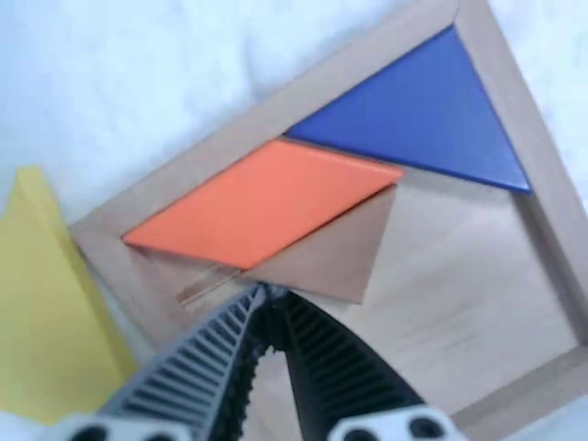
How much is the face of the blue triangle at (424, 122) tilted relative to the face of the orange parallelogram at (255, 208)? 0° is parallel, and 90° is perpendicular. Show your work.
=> Normal (right, down, forward): x=0.02, y=0.25, z=-0.97
Other normal: x=0.03, y=0.34, z=-0.94
Result: 5 deg
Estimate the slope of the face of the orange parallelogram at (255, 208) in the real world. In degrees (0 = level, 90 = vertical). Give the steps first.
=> Normal (right, down, forward): x=0.03, y=0.34, z=-0.94
Up: x=0.01, y=0.27, z=-0.96
Result: 4 deg
